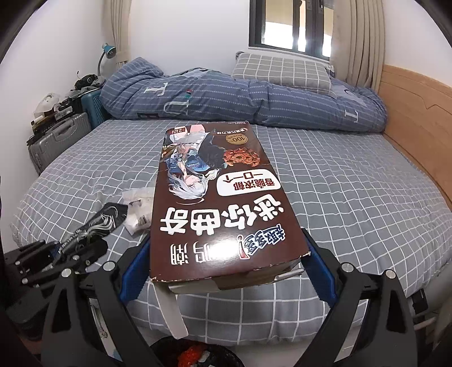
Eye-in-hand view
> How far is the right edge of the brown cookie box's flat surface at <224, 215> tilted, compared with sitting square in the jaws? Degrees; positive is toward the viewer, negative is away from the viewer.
2
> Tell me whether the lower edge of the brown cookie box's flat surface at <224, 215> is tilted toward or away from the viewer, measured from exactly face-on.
Toward the viewer.
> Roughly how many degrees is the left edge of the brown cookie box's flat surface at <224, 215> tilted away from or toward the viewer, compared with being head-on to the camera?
4 degrees away from the viewer.
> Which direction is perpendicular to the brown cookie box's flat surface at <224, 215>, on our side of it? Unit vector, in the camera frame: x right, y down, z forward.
[-0.05, -0.68, -0.73]
